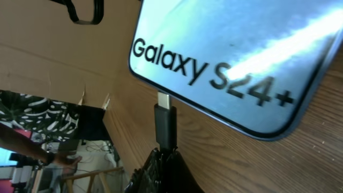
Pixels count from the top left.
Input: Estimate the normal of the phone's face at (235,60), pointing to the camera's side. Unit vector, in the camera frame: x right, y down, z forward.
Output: x=-0.62, y=0.00, z=-0.79
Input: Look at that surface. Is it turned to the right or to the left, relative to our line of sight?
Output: To the left
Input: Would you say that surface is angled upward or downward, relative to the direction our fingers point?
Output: Upward
